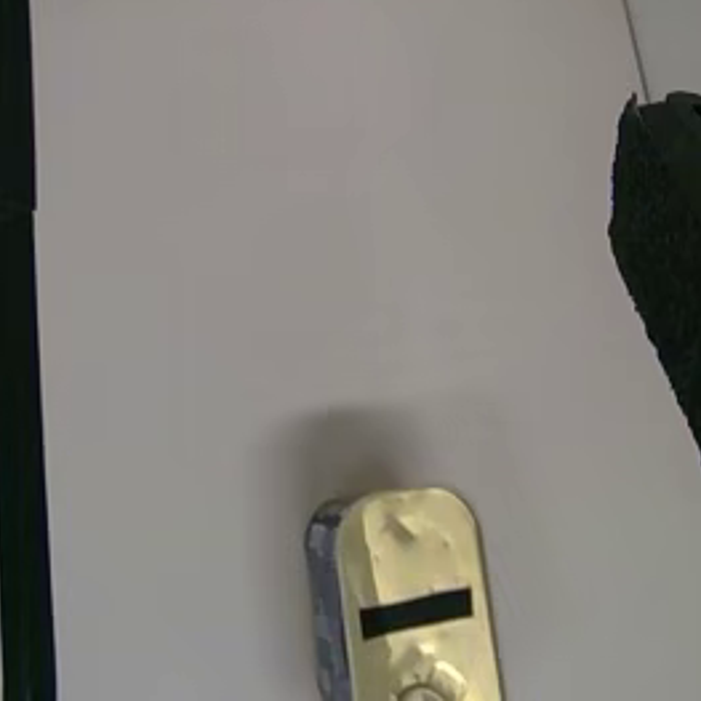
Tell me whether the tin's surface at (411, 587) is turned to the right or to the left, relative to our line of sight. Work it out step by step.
Normal (right, down, forward): x=0.32, y=-0.07, z=-0.95
Result: right
